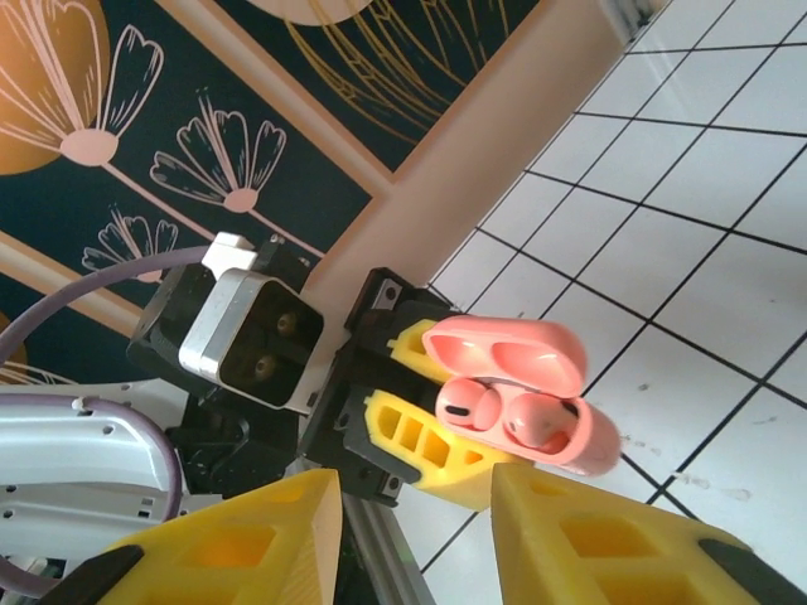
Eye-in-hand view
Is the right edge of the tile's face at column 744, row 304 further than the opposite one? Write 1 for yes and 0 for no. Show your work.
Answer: Normal (right, down, forward): x=-0.67, y=-0.52, z=-0.52
Result: 0
